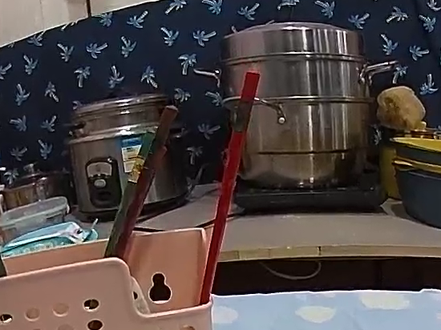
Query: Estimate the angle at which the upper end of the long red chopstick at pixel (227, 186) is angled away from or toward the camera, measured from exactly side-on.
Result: toward by 9 deg
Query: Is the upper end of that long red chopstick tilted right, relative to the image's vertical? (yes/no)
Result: yes
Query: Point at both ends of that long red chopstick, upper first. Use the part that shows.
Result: (252, 70) and (203, 304)
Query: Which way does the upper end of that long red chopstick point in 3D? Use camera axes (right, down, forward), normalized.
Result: (0.18, -0.98, -0.11)
